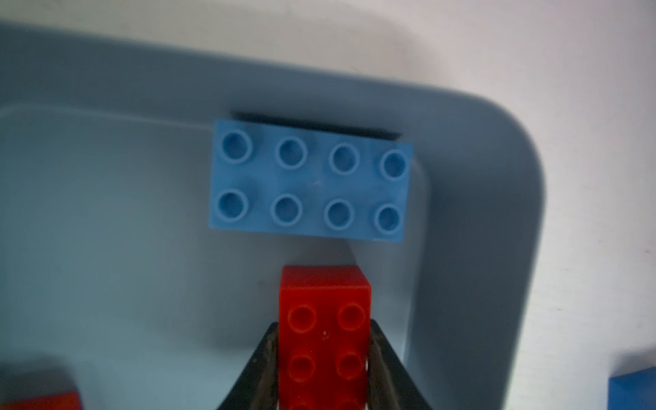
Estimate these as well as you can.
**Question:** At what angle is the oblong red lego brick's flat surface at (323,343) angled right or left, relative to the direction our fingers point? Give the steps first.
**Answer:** Normal (right, down, forward): [0.09, 0.06, -0.99]
Fingers: [-0.01, -0.46, 0.89]
Result: Right by 5 degrees.

